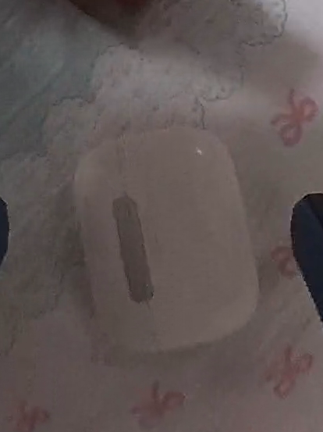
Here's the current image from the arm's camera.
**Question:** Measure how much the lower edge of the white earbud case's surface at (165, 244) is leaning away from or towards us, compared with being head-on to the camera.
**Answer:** 6° away from us

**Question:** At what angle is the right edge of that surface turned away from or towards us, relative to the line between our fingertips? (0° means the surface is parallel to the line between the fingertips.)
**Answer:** 1° away from us

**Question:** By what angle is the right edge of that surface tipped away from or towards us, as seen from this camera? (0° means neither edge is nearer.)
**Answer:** 3° away from us

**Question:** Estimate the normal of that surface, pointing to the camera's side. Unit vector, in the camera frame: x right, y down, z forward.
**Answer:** (0.05, 0.04, -1.00)

